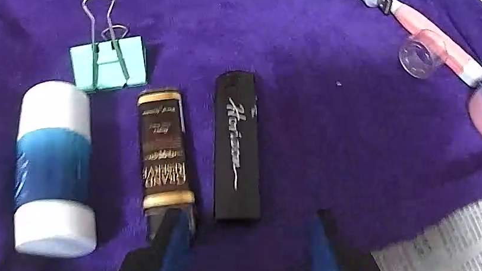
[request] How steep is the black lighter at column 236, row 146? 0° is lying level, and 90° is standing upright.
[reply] 0°.
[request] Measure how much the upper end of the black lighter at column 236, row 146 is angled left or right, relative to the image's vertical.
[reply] 1° left.
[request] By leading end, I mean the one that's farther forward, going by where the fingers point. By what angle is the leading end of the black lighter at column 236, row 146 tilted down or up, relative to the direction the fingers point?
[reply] 45° up.
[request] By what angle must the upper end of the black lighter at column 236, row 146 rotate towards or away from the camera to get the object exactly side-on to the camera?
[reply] Turn it 28° towards the camera.
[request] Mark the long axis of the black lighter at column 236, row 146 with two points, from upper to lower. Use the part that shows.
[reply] column 235, row 71 and column 237, row 222
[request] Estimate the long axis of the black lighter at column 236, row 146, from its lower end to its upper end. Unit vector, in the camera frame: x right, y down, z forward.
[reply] (-0.02, -0.88, 0.48)
